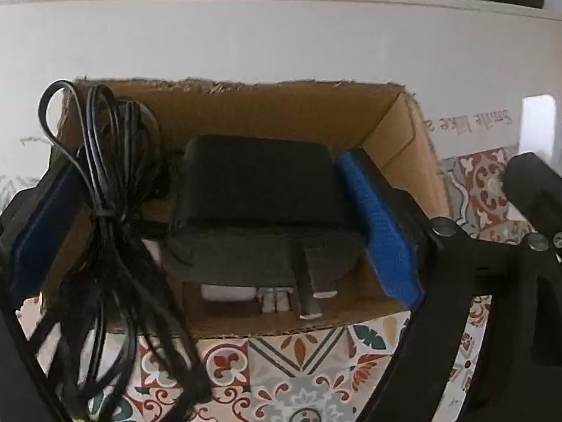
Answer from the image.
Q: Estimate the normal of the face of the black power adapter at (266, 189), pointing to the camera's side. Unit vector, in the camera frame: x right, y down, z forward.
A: x=0.14, y=-0.61, z=-0.78
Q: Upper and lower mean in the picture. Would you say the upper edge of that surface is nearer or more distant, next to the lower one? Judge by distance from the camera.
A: more distant
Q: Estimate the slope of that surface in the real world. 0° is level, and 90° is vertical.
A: 22 degrees
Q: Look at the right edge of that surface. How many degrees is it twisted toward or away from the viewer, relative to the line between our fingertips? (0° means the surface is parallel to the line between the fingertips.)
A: away by 1 degree
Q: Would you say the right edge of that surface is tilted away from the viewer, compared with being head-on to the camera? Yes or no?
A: yes
